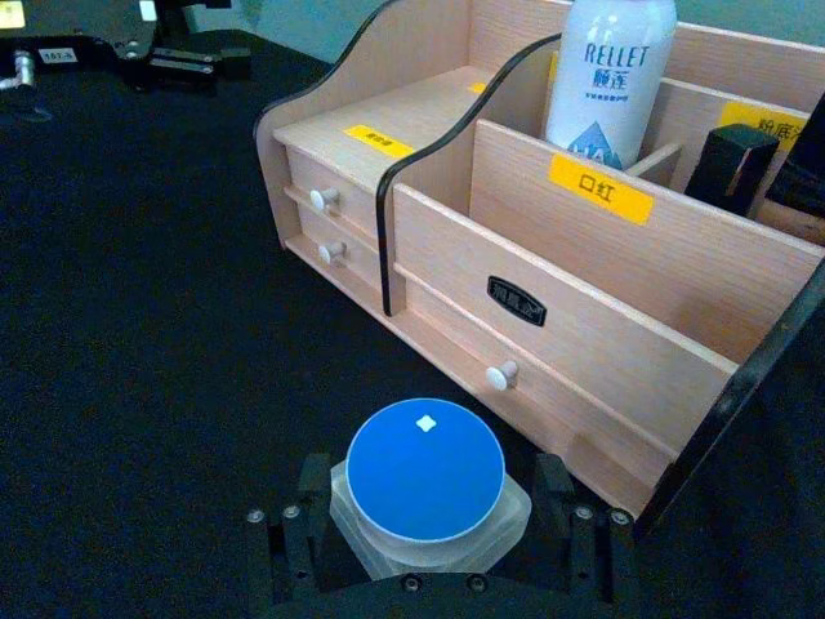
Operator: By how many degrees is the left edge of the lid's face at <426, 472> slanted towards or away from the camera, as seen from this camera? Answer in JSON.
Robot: {"direction": "away", "degrees": 1}
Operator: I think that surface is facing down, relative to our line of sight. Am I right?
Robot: no
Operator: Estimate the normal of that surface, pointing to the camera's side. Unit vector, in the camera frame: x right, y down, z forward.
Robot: (-0.04, -0.72, -0.69)
